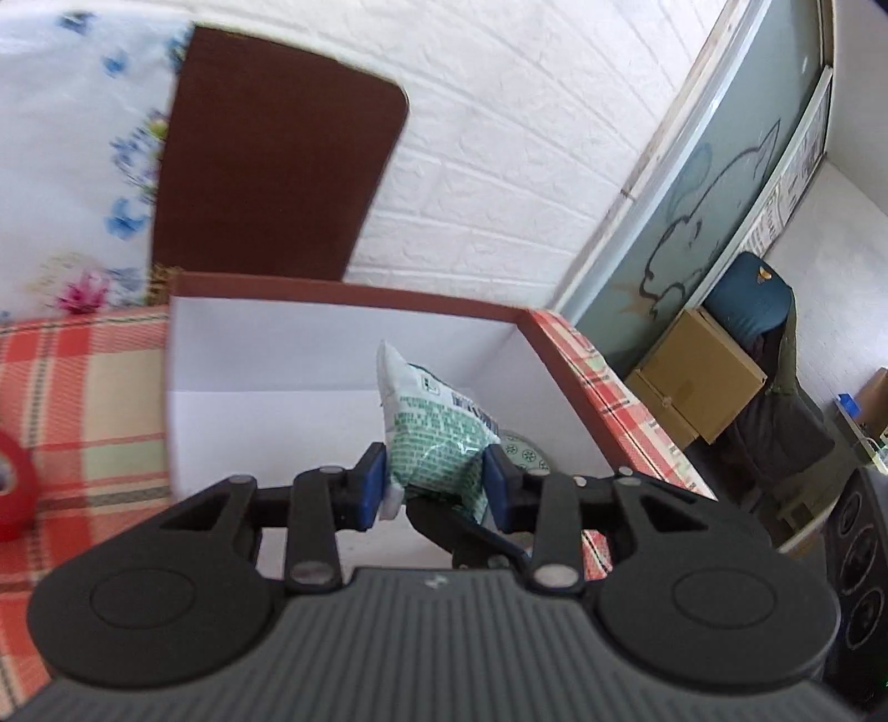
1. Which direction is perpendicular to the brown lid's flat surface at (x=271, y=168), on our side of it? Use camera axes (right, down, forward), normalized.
[0.57, 0.65, -0.50]
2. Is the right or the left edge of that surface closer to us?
left
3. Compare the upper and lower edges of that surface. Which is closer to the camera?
upper
